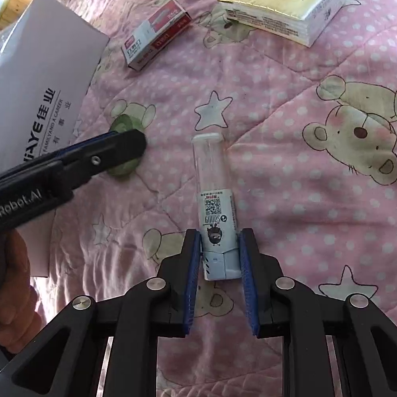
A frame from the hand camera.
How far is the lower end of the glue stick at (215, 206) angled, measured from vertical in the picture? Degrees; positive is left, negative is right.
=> -6
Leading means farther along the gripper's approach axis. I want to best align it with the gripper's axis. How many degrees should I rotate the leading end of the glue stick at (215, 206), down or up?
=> turn it 53 deg down
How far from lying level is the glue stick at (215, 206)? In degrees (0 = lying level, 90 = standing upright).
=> 3 deg
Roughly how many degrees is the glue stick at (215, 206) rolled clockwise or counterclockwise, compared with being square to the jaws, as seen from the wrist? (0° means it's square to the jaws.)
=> 8 deg counterclockwise
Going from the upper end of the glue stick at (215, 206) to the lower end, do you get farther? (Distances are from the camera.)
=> no
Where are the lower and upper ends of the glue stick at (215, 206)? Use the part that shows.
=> (223, 279) and (207, 133)
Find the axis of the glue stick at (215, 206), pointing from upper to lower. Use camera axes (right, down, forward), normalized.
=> (0.08, 0.95, -0.29)
